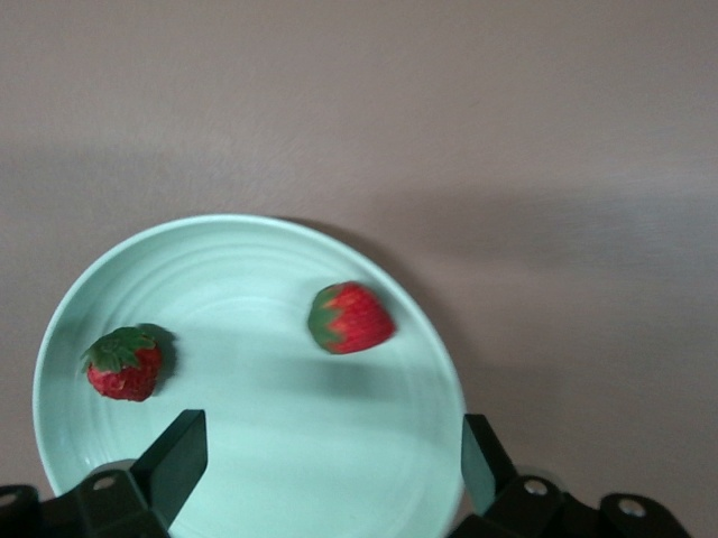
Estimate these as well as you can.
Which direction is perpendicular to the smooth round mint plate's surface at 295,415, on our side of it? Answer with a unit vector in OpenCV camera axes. x=-0.12, y=0.14, z=-0.98
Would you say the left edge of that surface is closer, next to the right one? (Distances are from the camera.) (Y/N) N
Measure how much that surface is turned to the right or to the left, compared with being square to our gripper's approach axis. To the left by 7 degrees.
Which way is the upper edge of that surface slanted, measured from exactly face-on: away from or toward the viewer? Toward the viewer.
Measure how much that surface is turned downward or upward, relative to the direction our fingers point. Downward by 4 degrees.
